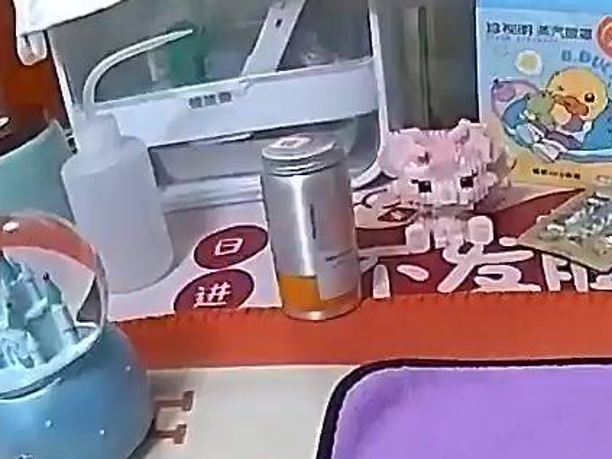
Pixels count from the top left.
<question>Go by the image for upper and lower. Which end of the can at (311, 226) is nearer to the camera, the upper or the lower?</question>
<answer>The upper end.</answer>
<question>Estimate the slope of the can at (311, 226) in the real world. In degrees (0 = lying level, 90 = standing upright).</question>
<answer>83 degrees.</answer>
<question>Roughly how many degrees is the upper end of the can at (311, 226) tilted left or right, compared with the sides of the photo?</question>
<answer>8 degrees left.</answer>
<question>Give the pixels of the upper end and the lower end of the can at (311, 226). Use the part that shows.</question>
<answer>(299, 133) and (323, 318)</answer>
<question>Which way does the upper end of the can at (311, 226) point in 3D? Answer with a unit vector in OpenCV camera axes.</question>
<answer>(-0.14, -0.93, -0.35)</answer>
